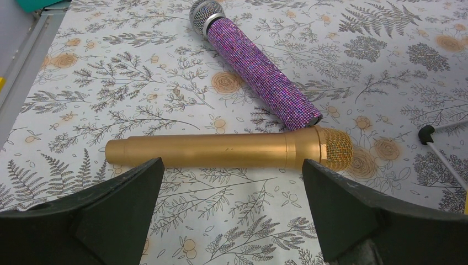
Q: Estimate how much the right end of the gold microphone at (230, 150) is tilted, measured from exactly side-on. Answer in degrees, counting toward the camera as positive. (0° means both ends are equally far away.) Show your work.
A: Ends: right (352, 147); left (105, 153)
Axis, left to right (right, down, forward): [1.00, -0.03, -0.06]
Result: 6
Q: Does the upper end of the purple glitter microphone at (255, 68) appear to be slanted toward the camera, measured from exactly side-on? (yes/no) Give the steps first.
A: Ends: upper (193, 3); lower (311, 128)
Axis, lower to upper (right, down, forward): [-0.56, -0.73, 0.39]
Result: no
